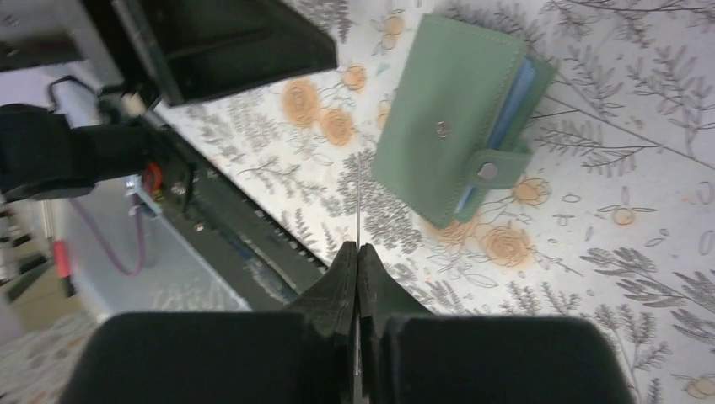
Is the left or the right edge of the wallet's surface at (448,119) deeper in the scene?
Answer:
Left.
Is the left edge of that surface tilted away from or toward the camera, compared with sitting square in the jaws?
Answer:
Away.
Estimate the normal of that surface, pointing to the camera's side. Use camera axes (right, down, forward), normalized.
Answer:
(-0.78, 0.10, -0.62)
